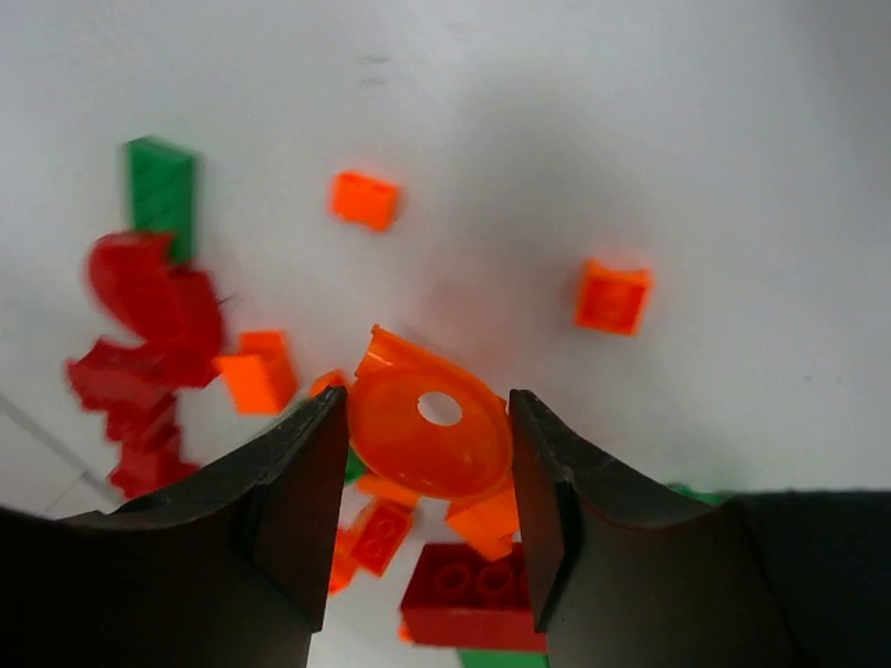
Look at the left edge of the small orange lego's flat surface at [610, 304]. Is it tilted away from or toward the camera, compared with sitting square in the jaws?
Away from the camera.
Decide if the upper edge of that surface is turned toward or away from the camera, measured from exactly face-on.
Toward the camera.
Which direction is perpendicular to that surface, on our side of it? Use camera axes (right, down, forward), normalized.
(-0.16, 0.47, -0.87)
